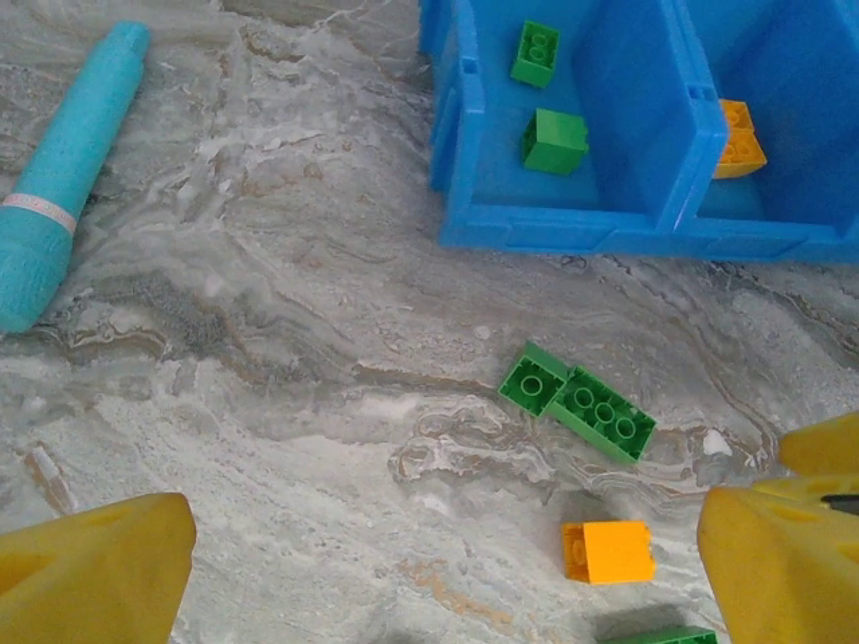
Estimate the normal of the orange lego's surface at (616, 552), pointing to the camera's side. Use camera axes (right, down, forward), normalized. x=0.16, y=-0.35, z=-0.92
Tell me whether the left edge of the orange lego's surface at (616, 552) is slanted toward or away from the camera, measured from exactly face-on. Toward the camera
